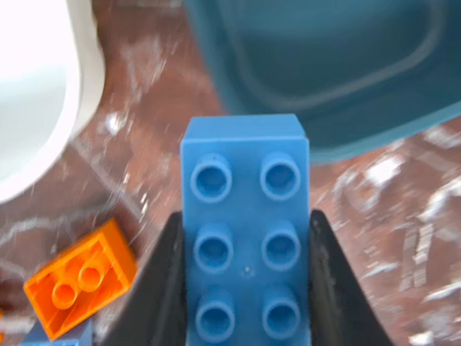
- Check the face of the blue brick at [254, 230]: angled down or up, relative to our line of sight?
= down
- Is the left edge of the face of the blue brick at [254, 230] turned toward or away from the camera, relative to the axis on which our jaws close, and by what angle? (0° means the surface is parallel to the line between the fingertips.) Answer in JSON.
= {"direction": "toward", "degrees": 1}
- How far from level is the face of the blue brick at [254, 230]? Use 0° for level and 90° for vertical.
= 2°
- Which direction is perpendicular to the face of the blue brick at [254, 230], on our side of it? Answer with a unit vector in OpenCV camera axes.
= (-0.02, 0.32, -0.95)
